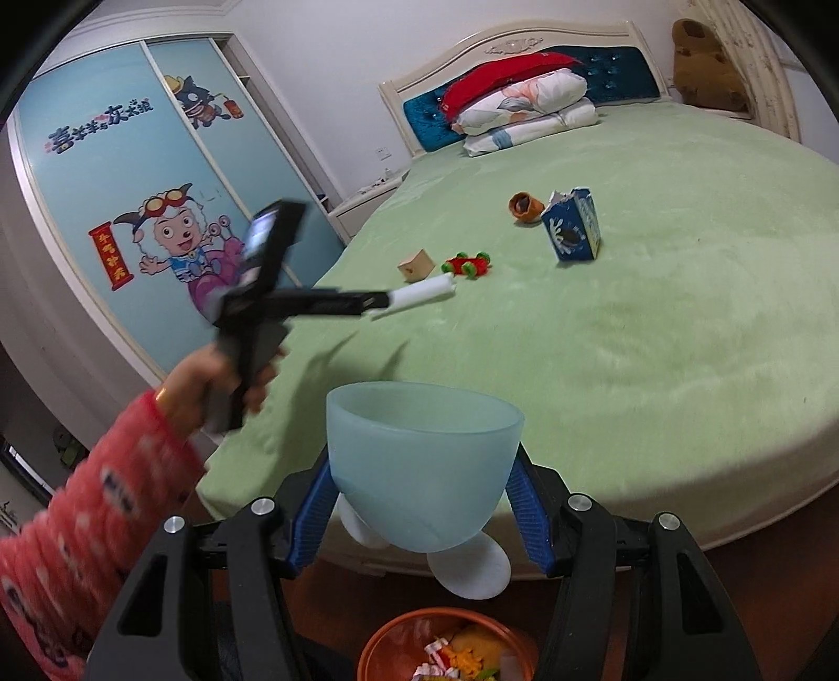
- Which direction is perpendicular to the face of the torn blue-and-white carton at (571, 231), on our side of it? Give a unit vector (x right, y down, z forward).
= [-0.52, 0.67, -0.54]
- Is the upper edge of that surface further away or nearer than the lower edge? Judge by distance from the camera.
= nearer
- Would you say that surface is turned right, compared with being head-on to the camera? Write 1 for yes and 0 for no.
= 0
